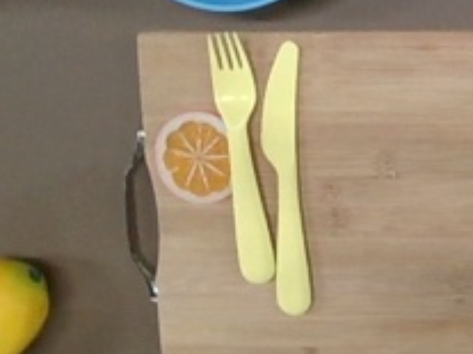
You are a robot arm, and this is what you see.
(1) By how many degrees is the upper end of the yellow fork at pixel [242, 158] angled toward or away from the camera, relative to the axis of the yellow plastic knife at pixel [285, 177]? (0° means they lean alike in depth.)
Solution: away by 1 degree
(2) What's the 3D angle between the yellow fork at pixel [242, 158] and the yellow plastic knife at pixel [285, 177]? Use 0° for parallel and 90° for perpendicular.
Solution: 3 degrees
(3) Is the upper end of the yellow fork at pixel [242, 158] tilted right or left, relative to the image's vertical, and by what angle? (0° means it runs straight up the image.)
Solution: left by 8 degrees
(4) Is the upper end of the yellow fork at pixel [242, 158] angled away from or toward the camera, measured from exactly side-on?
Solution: toward
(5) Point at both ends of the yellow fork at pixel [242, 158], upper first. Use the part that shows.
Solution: [225, 32] and [258, 283]
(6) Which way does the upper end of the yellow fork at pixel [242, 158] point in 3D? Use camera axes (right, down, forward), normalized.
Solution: (-0.13, -0.97, -0.19)
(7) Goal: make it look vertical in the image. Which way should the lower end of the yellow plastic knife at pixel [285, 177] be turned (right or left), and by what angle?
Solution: turn it left by 5 degrees
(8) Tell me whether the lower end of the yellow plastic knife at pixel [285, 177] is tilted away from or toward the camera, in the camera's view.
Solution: away
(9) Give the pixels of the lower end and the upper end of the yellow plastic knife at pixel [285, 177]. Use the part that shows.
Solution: [296, 314] and [275, 42]
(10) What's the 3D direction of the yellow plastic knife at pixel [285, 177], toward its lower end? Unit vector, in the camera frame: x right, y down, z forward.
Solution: (0.09, 0.98, 0.20)
